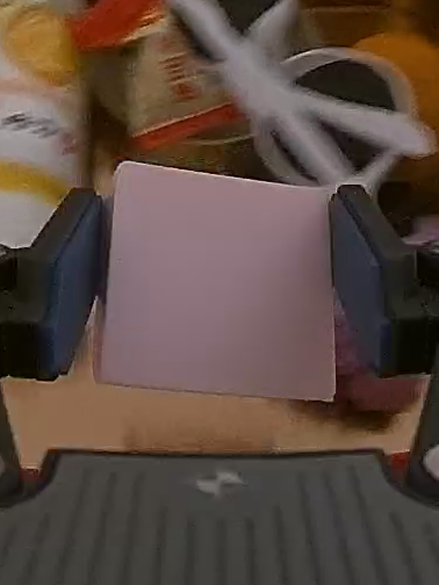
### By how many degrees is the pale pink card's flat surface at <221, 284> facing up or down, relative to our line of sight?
12° up

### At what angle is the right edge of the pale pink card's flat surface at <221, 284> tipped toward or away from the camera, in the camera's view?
7° away

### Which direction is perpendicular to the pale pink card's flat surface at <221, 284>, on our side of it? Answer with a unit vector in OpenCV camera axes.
x=0.11, y=-0.19, z=-0.98

